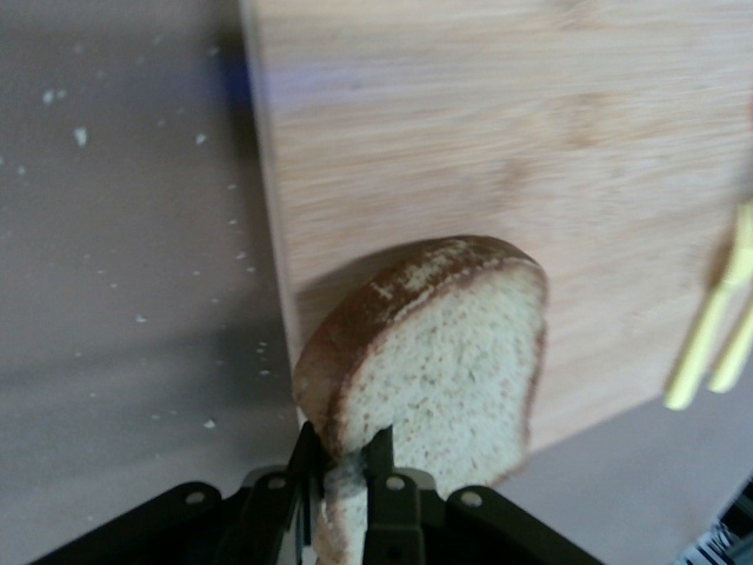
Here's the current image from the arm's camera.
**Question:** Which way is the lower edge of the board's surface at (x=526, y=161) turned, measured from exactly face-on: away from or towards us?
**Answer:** Away.

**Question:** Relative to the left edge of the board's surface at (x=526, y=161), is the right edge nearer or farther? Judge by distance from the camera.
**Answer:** Farther.

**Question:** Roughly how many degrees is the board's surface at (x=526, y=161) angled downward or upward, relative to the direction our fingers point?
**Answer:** 26° down.

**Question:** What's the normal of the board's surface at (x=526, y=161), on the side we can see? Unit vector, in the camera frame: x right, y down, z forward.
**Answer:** x=0.40, y=0.49, z=-0.77

